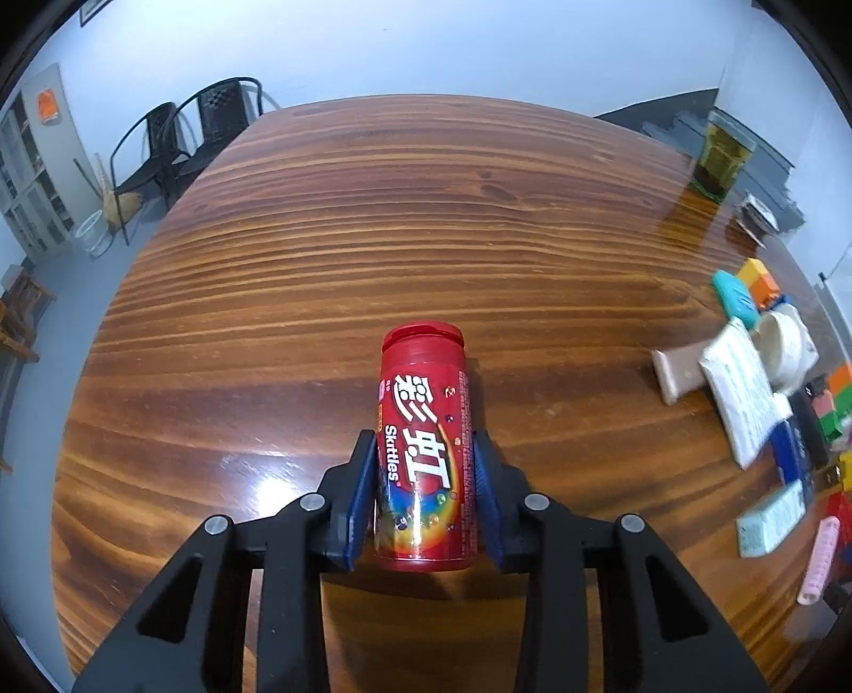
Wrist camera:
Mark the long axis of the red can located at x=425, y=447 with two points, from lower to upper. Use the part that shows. x=428, y=571 and x=421, y=322
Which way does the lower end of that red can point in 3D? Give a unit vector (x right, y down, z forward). [0.03, 0.87, -0.50]
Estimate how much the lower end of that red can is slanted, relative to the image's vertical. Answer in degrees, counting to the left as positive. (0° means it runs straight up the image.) -2
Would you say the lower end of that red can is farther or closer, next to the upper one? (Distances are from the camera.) Closer
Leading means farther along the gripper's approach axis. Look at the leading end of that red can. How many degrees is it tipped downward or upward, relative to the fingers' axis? Up by 46°
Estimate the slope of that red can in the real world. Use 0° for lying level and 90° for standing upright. 3°
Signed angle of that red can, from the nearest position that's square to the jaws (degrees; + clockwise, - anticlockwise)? -2
